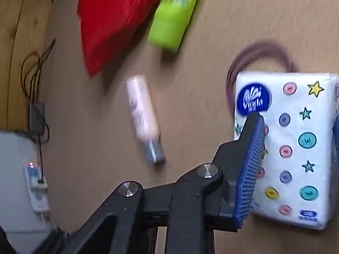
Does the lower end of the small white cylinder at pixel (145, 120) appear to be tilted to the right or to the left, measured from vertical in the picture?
Right.
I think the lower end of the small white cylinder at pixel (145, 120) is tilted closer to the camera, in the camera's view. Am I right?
Yes.
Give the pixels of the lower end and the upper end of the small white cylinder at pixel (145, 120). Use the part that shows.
(158, 163) and (135, 75)
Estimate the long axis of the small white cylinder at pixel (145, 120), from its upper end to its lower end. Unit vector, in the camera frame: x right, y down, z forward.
[0.27, 0.95, -0.16]
